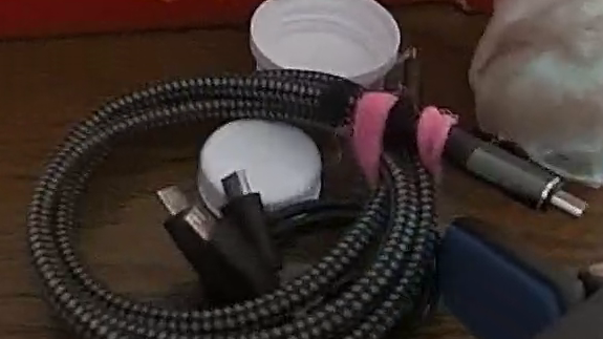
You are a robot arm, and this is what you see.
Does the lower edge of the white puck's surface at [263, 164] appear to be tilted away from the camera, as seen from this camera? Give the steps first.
Normal (right, down, forward): (0.02, -0.69, -0.72)
Result: No.
